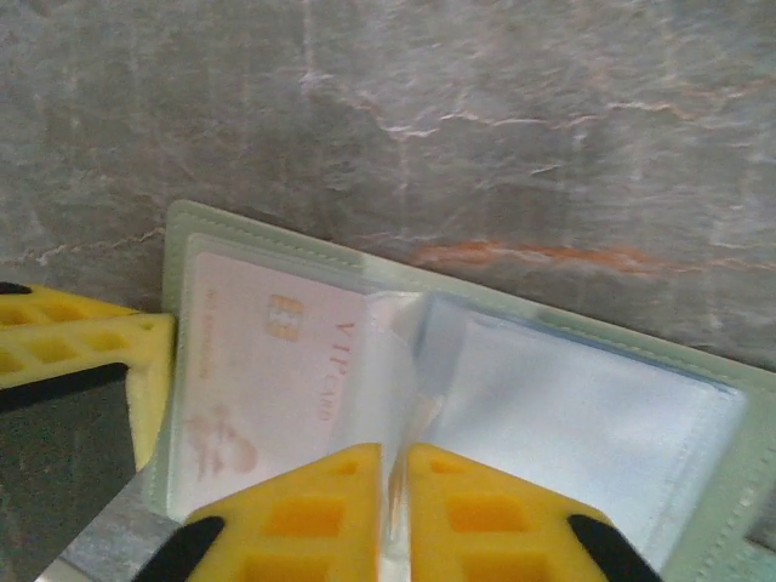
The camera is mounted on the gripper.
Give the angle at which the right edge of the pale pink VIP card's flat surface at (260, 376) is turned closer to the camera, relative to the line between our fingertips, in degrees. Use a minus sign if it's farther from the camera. 18
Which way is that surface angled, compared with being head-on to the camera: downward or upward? Down.
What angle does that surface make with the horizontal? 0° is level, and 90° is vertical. 6 degrees.
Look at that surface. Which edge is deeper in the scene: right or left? Left.
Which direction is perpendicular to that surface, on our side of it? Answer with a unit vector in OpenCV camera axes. (-0.32, 0.16, -0.94)
